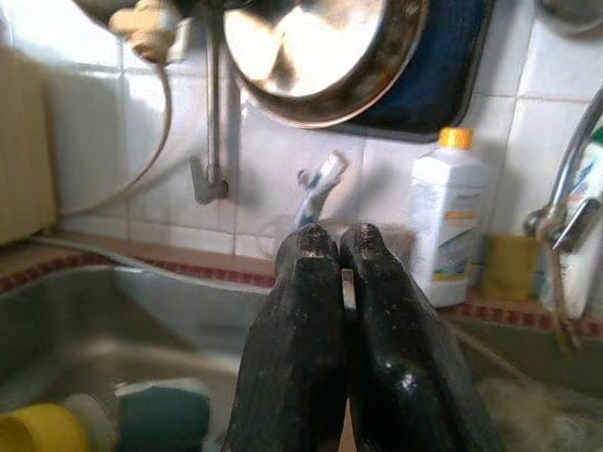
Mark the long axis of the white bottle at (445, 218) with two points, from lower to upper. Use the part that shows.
(438, 306) and (452, 128)
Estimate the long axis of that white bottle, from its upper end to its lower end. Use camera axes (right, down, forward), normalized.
(-0.01, 0.98, 0.19)
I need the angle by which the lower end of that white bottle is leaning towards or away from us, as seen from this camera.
9° away
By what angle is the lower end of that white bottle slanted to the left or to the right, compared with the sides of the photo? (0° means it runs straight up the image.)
5° left
